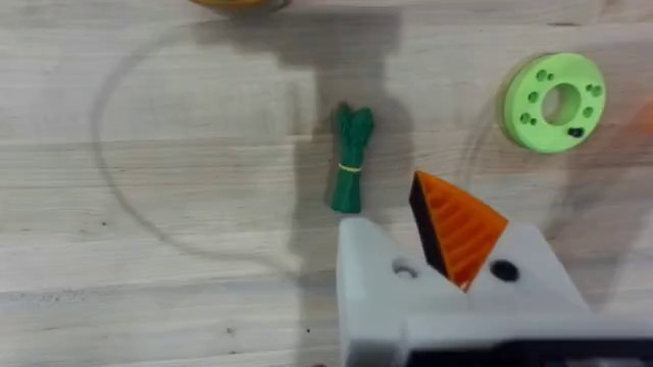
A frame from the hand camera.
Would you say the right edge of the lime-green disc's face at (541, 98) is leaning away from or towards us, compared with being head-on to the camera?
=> Away
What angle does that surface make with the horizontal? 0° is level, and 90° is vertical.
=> 4°
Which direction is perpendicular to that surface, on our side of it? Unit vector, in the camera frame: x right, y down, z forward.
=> (0.08, 0.22, -0.97)
